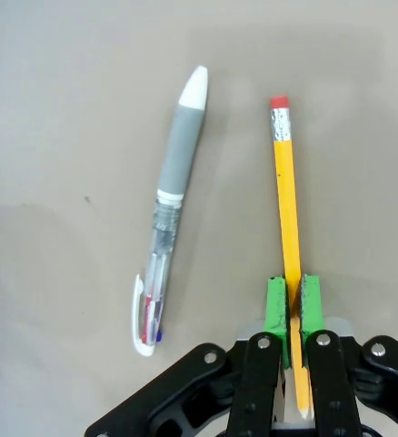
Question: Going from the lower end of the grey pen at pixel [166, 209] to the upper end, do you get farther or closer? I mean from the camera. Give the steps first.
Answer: Ends: upper [205, 67]; lower [143, 355]
Axis, lower to upper (right, down, forward): [0.23, -0.89, -0.39]
Result: Closer

